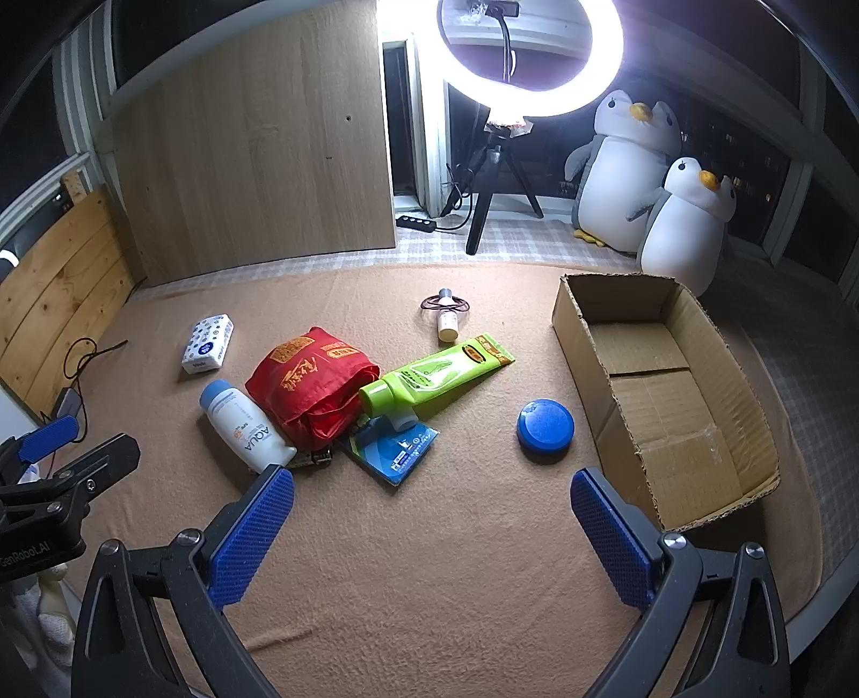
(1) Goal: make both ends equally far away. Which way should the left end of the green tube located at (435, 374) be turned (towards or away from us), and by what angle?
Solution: turn it away from us by 35°
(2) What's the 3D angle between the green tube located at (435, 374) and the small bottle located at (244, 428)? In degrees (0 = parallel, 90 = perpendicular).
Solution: 76°
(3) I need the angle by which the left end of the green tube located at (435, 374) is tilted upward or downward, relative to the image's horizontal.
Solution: down by 25°
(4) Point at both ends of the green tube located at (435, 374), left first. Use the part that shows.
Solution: (363, 407) and (507, 341)
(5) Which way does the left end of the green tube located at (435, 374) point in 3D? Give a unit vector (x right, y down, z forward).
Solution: (-0.78, 0.31, -0.55)
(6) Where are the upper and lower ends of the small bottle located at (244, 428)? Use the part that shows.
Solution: (209, 385) and (282, 470)
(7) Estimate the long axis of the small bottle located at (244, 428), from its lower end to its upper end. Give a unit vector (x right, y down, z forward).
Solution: (-0.80, -0.39, 0.46)
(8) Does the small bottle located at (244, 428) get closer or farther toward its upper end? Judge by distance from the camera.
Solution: farther
